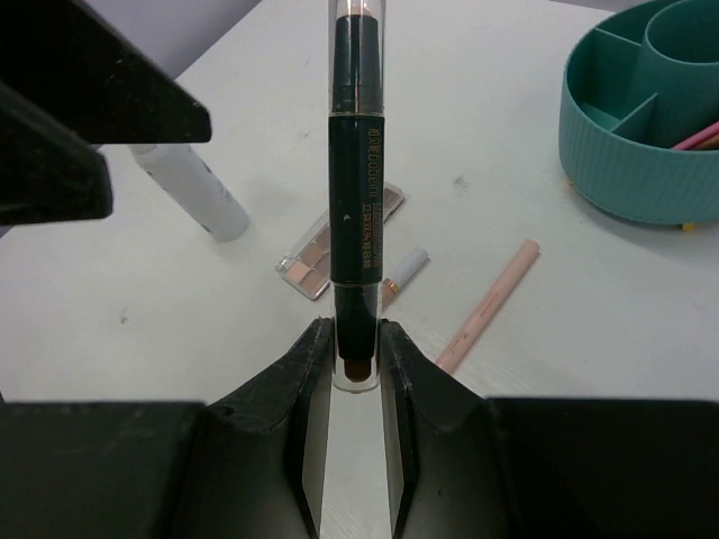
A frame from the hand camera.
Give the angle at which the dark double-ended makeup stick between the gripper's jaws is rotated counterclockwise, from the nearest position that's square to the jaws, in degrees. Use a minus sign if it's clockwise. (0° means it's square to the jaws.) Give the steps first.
Ends: upper (x=355, y=0); lower (x=356, y=392)
Axis, lower to upper (right, down, forward): (0.00, -0.98, -0.21)
Fingers: (0.00, -0.76, 0.65)
Result: 0
